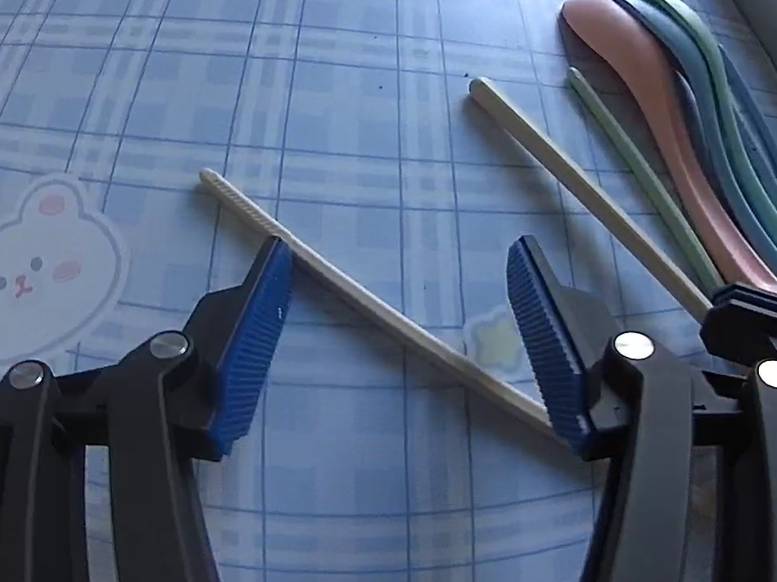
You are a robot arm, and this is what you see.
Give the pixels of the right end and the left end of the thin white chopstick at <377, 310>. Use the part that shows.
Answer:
<564, 431> and <202, 169>
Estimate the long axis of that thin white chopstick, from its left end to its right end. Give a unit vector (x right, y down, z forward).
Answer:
[0.80, 0.59, -0.01]
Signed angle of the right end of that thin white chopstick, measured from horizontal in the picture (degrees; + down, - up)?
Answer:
36
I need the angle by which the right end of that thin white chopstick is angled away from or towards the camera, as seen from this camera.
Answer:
0 degrees
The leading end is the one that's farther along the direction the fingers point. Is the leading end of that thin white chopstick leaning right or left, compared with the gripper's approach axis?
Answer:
left
